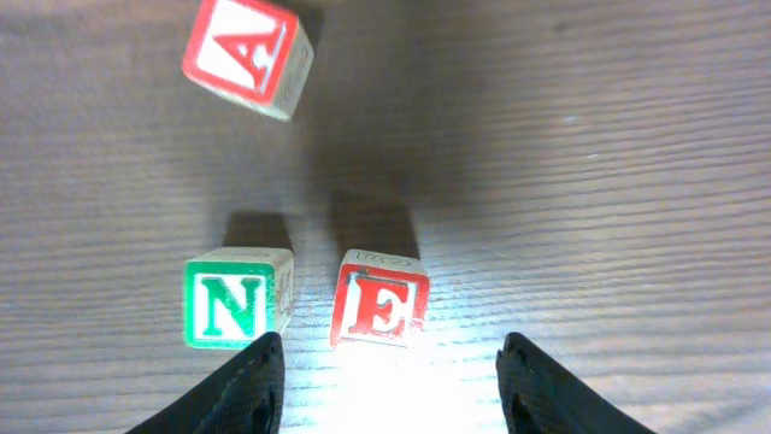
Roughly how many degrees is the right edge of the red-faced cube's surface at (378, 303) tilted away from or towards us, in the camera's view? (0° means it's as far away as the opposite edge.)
0°.
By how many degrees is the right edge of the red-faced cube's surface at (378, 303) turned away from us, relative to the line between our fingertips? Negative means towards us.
1
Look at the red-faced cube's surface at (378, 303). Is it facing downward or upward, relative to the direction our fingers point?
Upward.
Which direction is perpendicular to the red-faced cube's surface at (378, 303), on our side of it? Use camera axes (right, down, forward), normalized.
x=0.01, y=0.06, z=-1.00
